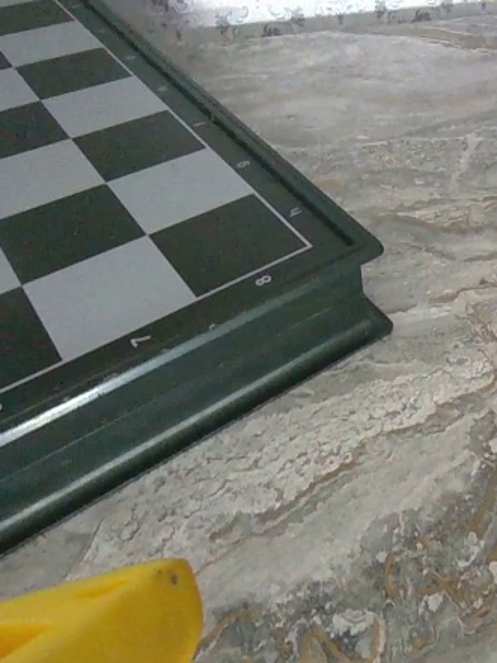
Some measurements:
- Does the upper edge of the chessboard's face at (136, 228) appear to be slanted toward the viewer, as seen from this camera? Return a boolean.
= False
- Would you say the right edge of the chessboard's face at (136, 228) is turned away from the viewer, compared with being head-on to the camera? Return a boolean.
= False
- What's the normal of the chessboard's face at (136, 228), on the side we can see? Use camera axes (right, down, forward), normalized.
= x=-0.25, y=-0.67, z=-0.70
